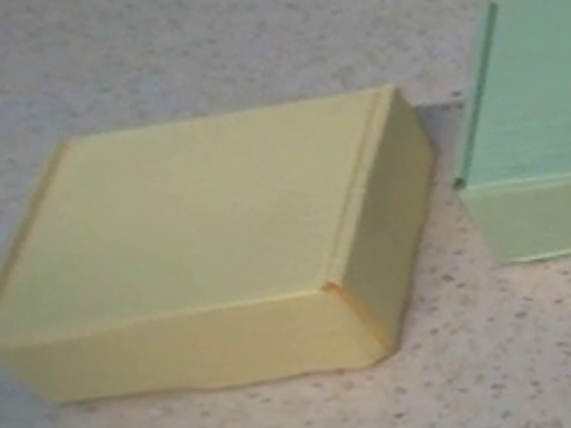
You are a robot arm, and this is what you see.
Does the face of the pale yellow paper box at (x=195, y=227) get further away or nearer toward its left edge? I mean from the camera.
further away
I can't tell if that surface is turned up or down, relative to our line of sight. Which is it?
up
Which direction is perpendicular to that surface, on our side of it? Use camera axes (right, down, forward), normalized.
x=-0.52, y=-0.63, z=-0.58
